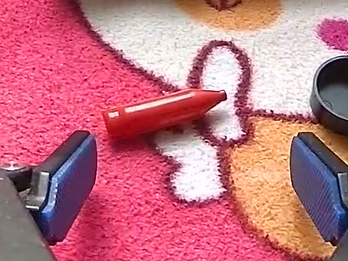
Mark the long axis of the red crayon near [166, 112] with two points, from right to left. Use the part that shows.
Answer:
[226, 94] and [106, 128]
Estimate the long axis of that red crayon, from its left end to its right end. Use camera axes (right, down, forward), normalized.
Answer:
[0.95, -0.27, 0.16]
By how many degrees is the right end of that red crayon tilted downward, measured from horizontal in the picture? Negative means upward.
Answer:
-15
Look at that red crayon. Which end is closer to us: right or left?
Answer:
left
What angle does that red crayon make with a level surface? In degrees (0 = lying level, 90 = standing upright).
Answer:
2°
